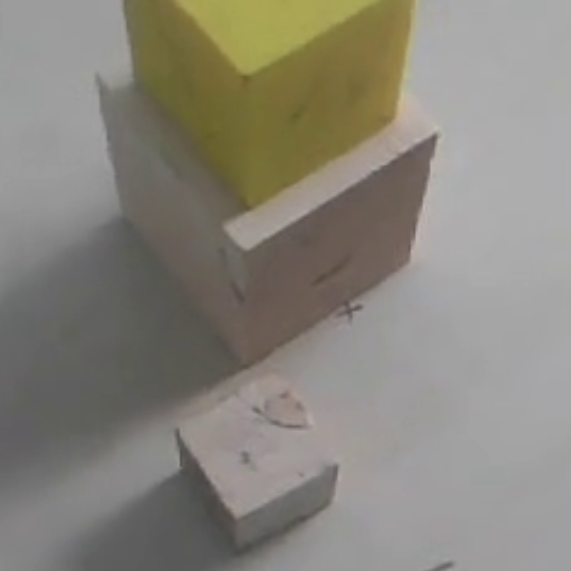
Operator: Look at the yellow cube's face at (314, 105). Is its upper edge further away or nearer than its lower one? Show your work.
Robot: Normal (right, down, forward): (0.59, 0.70, -0.40)
Result: Nearer
